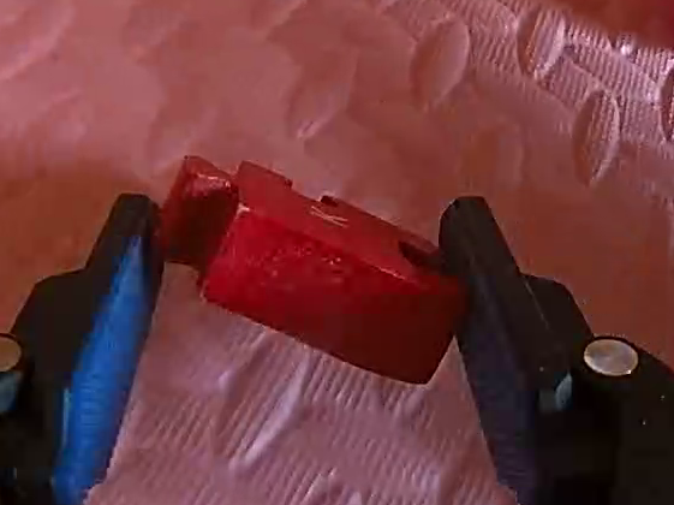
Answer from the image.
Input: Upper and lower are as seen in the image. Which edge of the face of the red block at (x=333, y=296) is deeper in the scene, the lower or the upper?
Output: the lower edge
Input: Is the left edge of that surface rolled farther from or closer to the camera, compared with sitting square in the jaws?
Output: farther from the camera
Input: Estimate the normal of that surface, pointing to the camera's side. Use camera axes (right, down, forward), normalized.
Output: x=-0.08, y=0.44, z=-0.89
